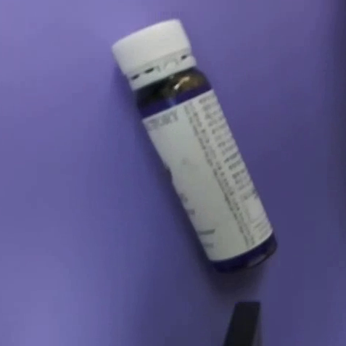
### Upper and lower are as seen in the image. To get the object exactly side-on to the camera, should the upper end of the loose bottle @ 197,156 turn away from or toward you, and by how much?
Turn it away from me by 4 deg.

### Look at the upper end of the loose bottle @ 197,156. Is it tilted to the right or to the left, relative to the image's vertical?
Left.

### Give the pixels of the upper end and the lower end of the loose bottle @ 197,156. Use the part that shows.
139,29 and 249,267

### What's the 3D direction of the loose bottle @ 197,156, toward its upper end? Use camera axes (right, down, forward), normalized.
[-0.42, -0.91, -0.07]

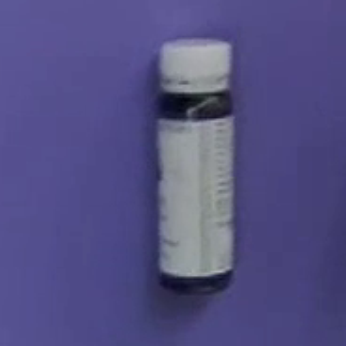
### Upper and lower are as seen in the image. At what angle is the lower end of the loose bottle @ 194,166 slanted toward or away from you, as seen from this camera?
Away by 8 deg.

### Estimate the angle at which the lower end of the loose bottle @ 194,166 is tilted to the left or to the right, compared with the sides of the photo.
0 deg.

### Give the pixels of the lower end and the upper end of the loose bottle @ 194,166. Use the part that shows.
194,290 and 194,38

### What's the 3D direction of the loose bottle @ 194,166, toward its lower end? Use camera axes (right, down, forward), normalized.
[0.01, 0.99, 0.14]

